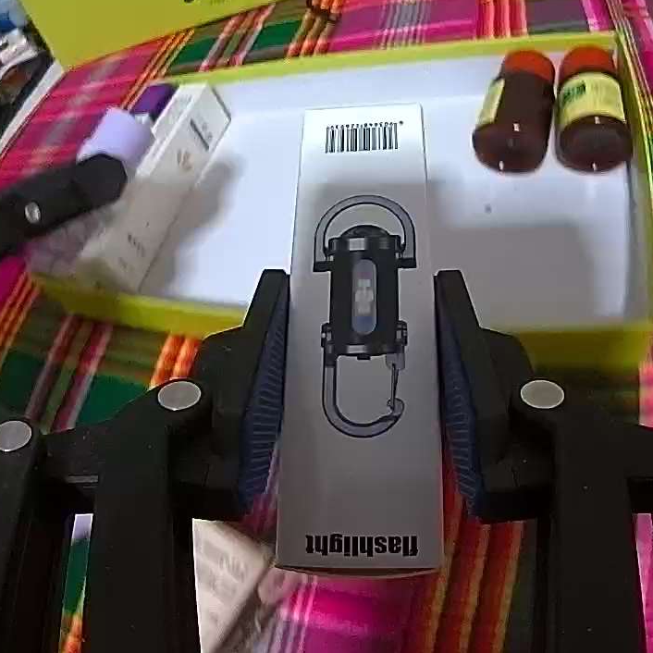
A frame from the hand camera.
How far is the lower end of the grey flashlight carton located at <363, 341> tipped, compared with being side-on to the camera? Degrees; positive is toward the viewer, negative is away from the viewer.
21
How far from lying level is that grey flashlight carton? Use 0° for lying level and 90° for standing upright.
9 deg.
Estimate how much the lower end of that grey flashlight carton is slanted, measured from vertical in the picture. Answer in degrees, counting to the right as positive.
-1
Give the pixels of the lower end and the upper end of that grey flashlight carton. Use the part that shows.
<357, 575> and <369, 104>
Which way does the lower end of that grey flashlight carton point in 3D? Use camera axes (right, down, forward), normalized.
(-0.05, 0.95, -0.32)
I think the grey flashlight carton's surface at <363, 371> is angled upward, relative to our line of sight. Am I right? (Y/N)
Y
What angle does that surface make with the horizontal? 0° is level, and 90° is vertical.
16 deg.
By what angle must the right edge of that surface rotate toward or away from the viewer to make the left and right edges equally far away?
Turn it 5 deg away from the viewer.
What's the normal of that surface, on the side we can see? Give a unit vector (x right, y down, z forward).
(-0.14, -0.33, -0.93)
